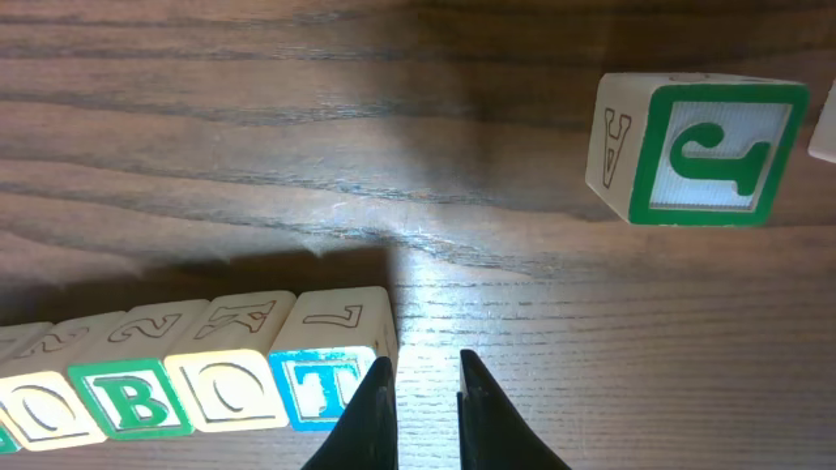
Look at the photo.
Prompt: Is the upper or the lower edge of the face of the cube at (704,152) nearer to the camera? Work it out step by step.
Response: Normal (right, down, forward): (-0.06, 0.39, -0.92)
Result: upper

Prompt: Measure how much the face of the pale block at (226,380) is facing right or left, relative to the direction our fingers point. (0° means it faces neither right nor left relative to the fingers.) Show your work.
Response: Normal (right, down, forward): (-0.02, 0.39, -0.92)
Fingers: (0.00, -0.42, 0.91)
Result: left by 1 degree

